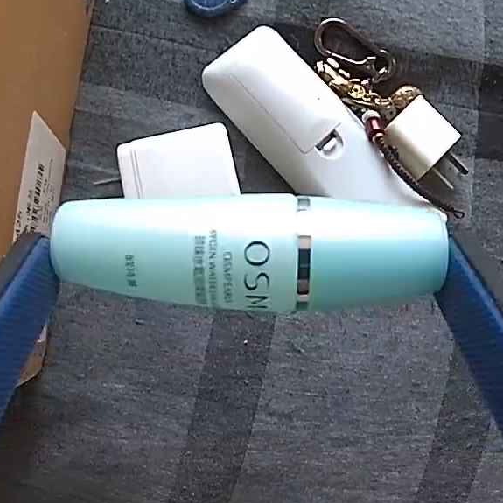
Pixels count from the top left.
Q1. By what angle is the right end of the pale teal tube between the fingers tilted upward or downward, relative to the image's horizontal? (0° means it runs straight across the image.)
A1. downward by 2 degrees

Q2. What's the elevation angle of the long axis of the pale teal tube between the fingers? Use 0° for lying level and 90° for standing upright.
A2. 4 degrees

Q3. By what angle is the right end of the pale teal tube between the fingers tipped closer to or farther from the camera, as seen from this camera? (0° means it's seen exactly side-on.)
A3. closer to the camera by 2 degrees

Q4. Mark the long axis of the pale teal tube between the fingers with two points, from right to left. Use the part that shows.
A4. (449, 253) and (49, 242)

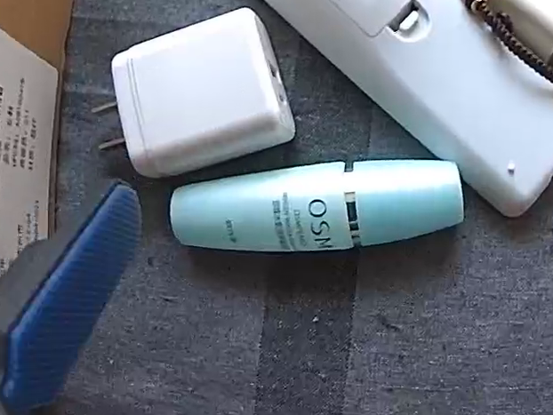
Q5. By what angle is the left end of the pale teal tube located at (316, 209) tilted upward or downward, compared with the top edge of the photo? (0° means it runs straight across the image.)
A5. downward by 6 degrees

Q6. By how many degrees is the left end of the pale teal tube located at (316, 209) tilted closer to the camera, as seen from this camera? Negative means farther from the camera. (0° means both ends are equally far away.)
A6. -8

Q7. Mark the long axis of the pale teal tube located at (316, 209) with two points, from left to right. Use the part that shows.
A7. (170, 218) and (462, 190)

